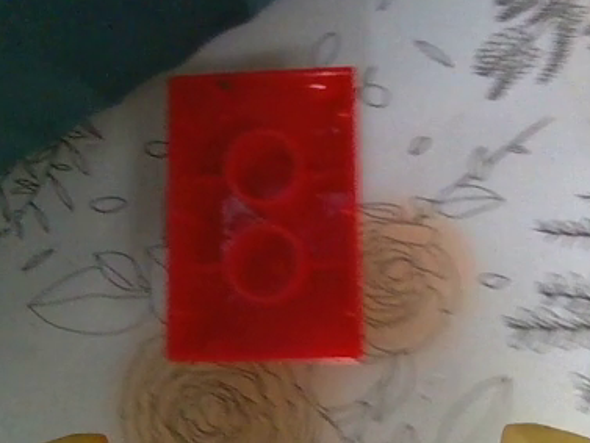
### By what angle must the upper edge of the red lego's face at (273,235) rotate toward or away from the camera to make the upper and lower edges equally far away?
turn it toward the camera by 6 degrees

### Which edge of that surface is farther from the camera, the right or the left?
left

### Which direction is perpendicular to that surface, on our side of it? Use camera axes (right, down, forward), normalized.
x=-0.14, y=-0.12, z=-0.98

